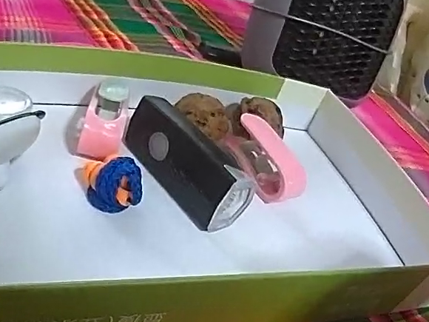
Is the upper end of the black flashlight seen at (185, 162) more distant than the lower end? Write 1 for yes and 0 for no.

1

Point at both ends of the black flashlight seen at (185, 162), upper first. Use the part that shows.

(133, 104) and (235, 221)

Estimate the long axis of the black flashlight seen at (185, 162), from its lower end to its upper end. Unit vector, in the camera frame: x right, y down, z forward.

x=-0.59, y=-0.66, z=0.47

